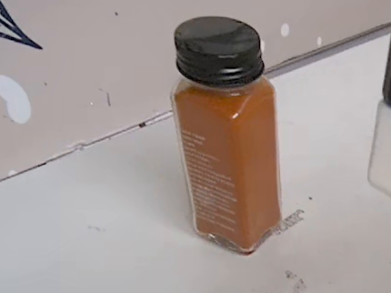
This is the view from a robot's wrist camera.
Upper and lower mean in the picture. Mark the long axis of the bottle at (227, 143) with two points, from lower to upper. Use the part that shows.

(242, 253) and (210, 16)

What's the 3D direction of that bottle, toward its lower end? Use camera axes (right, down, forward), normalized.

(0.11, 0.89, 0.44)

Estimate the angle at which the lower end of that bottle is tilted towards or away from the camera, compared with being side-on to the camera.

away from the camera by 26 deg

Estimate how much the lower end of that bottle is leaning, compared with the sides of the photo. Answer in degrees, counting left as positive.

-8

